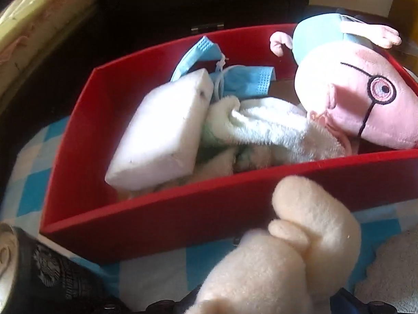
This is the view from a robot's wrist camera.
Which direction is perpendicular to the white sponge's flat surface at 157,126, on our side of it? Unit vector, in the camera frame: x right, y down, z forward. [-0.40, -0.64, -0.66]
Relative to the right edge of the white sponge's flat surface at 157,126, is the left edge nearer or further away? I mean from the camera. further away
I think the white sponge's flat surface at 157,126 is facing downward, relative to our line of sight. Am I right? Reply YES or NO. NO
